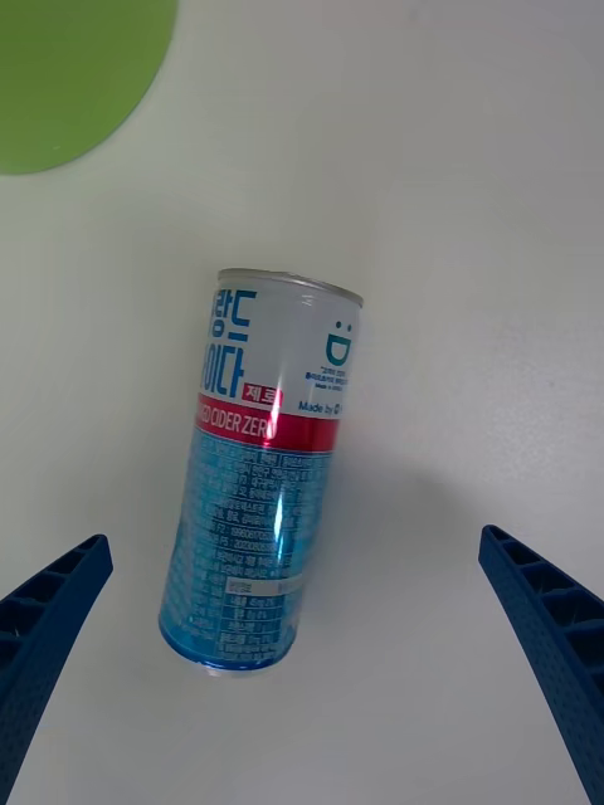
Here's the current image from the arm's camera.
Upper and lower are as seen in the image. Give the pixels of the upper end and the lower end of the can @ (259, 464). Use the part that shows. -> (293, 274) and (221, 674)
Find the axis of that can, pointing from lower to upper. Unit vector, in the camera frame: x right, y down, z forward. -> [0.18, -0.98, -0.08]
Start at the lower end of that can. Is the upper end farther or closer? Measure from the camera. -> closer
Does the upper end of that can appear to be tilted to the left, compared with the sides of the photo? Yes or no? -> no
